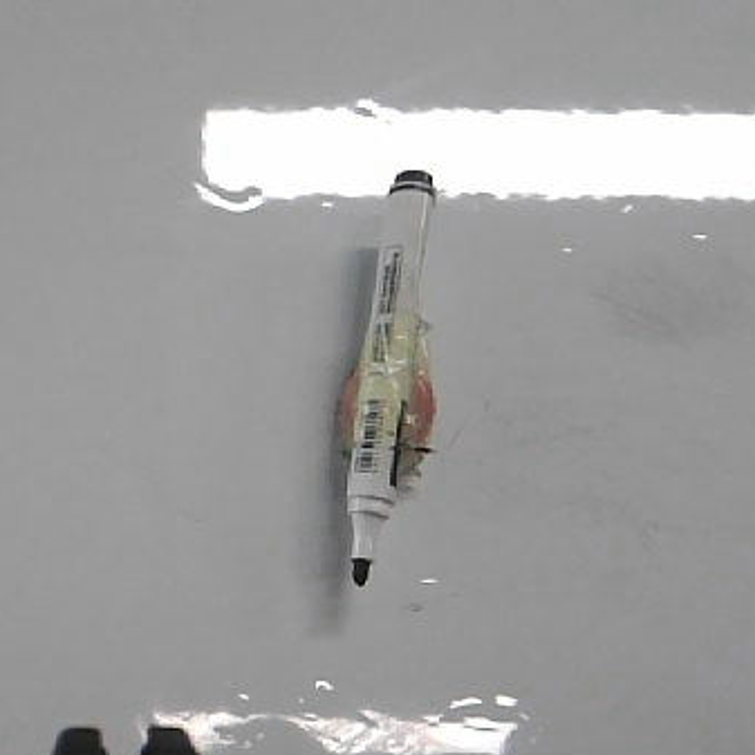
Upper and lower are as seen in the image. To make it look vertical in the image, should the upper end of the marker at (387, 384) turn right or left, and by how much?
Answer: turn it left by 7 degrees
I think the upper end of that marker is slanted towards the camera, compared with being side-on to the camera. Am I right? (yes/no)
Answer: no
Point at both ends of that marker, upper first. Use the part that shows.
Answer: (412, 170) and (364, 586)
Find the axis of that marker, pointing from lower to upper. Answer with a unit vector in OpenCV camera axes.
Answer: (0.09, -0.94, 0.34)
